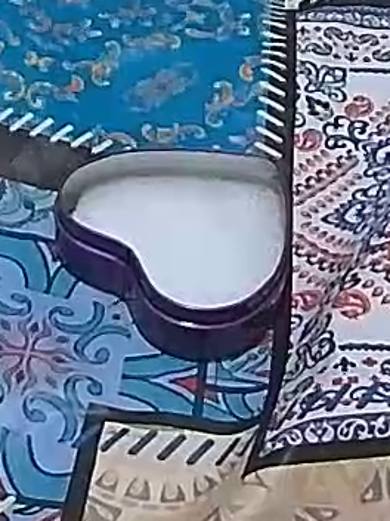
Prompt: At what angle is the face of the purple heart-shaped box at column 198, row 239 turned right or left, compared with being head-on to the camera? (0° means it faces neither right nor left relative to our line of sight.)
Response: Left by 1 degree

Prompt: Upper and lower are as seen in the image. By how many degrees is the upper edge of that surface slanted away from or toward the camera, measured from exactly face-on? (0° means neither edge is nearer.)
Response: Away from the camera by 44 degrees

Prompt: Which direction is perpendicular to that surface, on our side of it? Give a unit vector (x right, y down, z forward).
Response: [-0.01, -0.67, -0.74]

